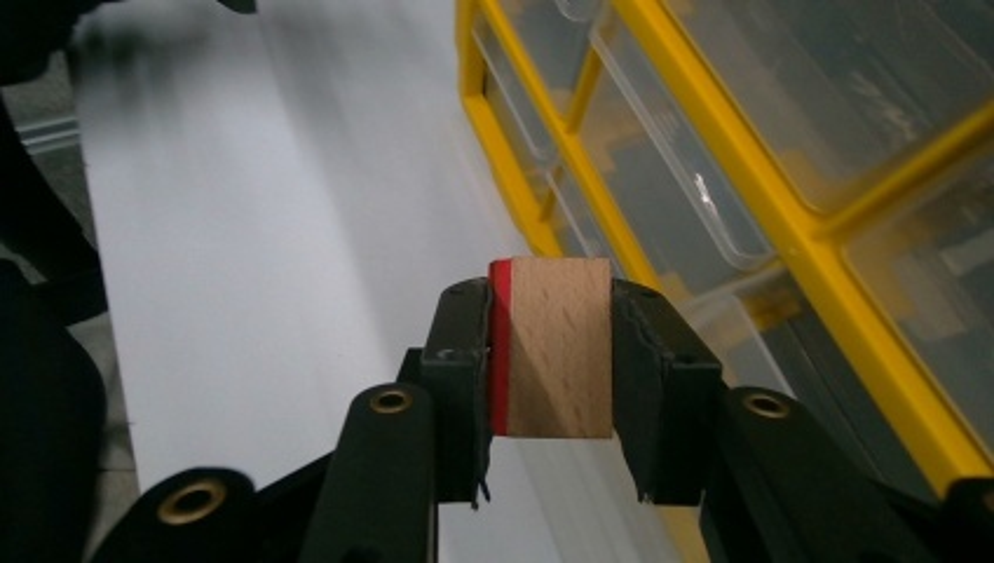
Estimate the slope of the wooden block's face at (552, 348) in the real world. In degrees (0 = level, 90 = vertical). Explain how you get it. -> Normal (right, down, forward): x=-0.05, y=-0.22, z=-0.97
Up: x=0.08, y=-0.38, z=-0.92
Result: 12°
